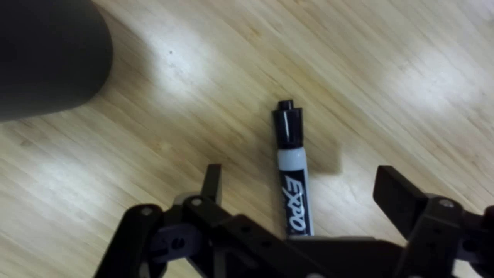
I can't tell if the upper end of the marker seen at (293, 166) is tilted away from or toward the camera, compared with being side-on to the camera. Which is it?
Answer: toward
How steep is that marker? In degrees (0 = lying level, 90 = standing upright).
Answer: 4 deg
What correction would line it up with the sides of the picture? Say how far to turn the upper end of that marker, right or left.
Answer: turn it right by 4 deg
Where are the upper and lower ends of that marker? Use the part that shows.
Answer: (288, 100) and (298, 236)
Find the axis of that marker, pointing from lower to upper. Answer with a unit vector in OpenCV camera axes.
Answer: [-0.09, -0.99, -0.08]
